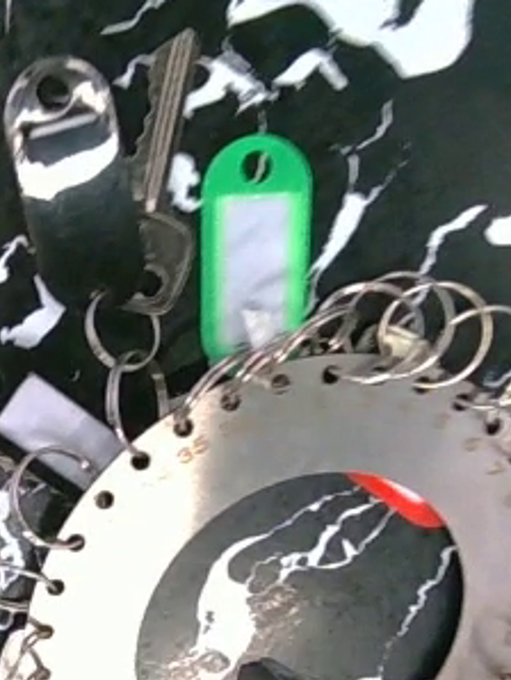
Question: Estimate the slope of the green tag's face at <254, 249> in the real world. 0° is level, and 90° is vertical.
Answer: 5°

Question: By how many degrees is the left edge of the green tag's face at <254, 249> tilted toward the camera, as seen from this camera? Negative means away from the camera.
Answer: 14

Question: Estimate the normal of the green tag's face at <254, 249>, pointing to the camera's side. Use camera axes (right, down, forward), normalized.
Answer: x=0.24, y=0.16, z=-0.96

